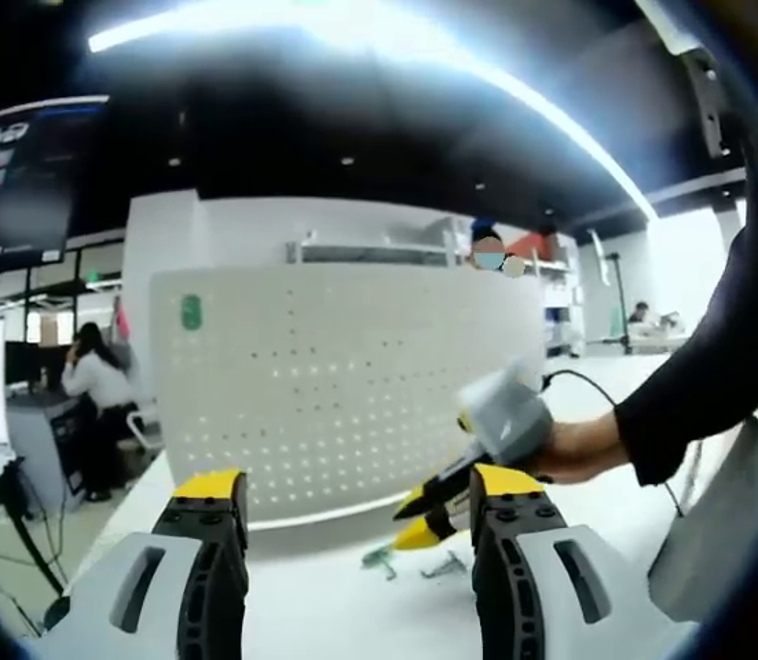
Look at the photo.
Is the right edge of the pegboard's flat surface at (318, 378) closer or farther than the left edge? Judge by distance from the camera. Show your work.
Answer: Normal (right, down, forward): x=0.41, y=-0.04, z=-0.91
Result: Farther.
